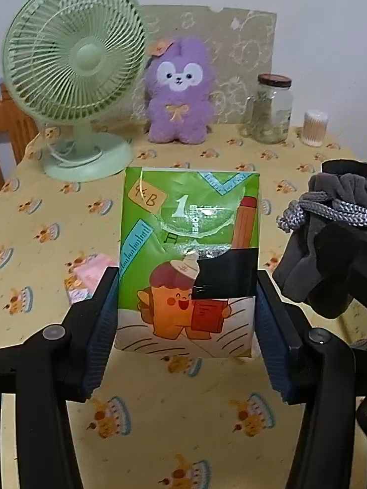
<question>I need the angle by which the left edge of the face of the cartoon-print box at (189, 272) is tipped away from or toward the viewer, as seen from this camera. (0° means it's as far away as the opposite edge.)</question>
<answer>1° toward</answer>
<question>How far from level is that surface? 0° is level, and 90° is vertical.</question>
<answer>45°</answer>
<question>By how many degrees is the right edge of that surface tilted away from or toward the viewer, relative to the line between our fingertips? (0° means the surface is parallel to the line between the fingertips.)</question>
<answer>1° toward</answer>
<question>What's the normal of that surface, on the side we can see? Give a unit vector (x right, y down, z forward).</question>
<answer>x=0.00, y=-0.03, z=-1.00</answer>
